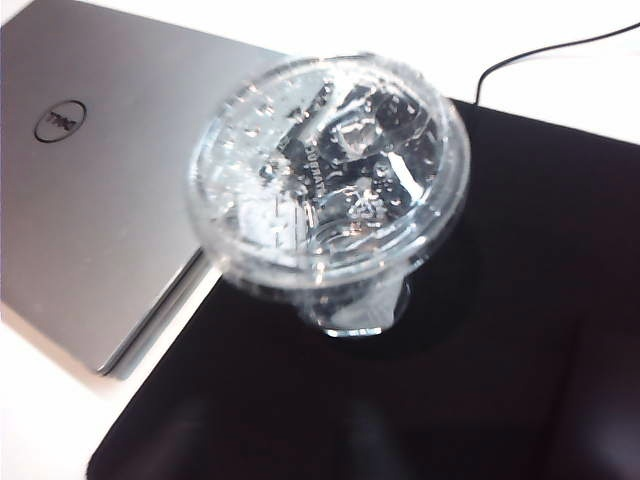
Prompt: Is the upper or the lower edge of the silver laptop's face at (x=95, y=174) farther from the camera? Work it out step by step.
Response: Normal (right, down, forward): x=-0.19, y=-0.48, z=-0.85
Result: The upper edge.

